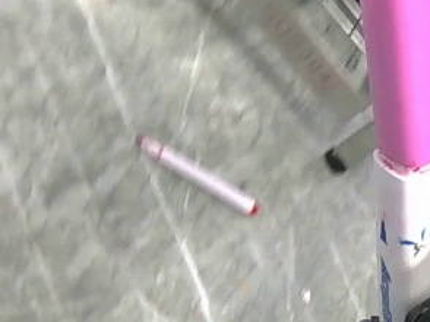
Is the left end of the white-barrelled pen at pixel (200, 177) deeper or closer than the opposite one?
Closer.
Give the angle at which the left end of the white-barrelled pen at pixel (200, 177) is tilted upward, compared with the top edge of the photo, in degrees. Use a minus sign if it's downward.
31
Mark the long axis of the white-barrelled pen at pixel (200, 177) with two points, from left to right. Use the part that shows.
(136, 139) and (258, 211)
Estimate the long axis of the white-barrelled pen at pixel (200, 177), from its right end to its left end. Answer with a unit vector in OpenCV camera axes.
[-0.82, -0.52, -0.26]
